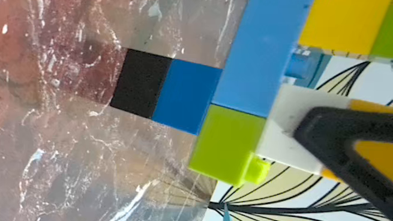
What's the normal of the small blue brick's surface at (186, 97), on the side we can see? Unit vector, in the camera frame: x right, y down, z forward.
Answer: [-0.20, -0.04, -0.98]
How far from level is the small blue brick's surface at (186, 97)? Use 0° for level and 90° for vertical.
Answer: 88°
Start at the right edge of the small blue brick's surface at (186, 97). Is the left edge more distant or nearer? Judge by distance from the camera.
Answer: More distant
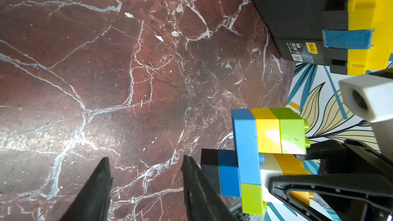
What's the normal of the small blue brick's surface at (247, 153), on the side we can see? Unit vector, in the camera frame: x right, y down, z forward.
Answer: [-0.05, 0.30, -0.95]
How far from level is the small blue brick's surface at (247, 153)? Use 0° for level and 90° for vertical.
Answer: 55°
